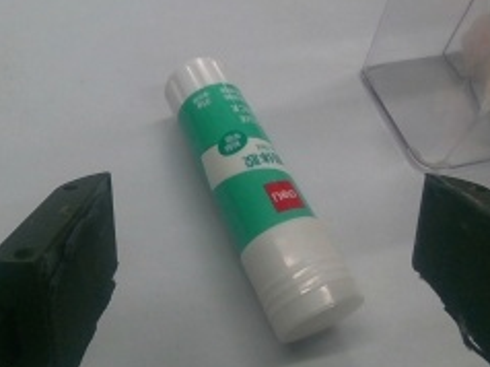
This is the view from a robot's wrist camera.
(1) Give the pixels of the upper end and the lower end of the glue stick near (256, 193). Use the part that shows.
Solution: (189, 61) and (325, 327)
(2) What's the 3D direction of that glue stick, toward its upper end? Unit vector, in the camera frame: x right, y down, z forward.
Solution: x=-0.40, y=-0.79, z=0.46
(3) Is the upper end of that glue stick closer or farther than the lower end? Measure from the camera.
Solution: Farther.
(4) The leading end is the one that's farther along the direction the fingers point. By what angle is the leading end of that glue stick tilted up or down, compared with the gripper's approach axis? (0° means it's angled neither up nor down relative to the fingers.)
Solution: Up by 42 degrees.
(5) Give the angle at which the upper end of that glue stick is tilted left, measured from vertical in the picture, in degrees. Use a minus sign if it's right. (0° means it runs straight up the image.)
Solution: 27
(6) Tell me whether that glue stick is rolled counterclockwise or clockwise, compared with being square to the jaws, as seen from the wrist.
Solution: Counterclockwise.
